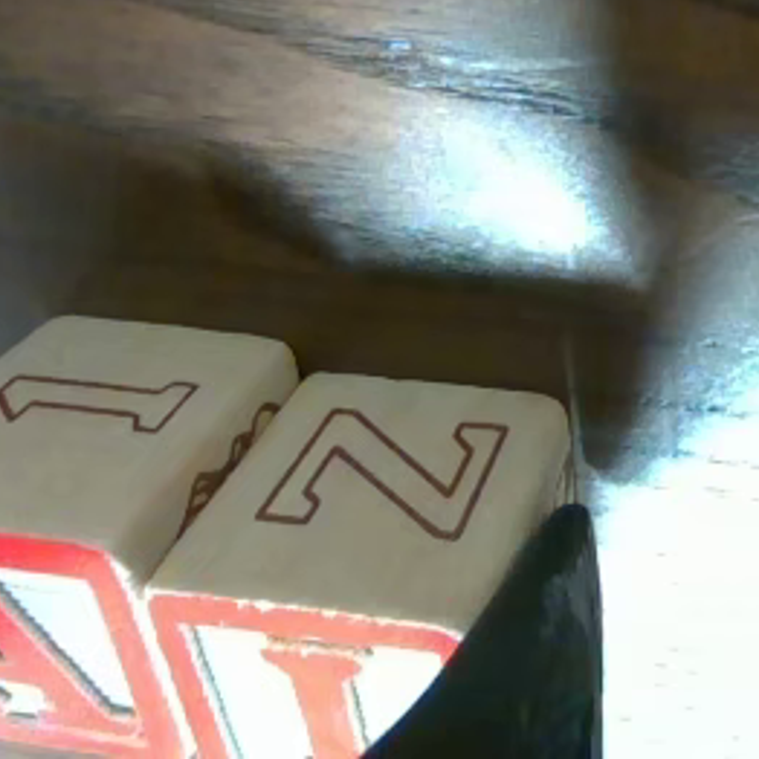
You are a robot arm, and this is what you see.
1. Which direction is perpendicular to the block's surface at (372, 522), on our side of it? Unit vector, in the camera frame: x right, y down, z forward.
(-0.15, -0.79, -0.60)
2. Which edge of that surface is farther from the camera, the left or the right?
the left edge
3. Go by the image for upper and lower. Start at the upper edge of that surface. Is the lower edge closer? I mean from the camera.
yes
